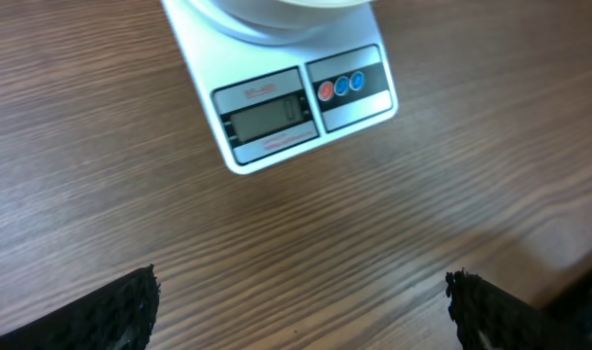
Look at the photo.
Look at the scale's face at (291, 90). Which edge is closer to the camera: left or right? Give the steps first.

Normal (right, down, forward): x=0.32, y=0.08, z=-0.94
Result: Left.

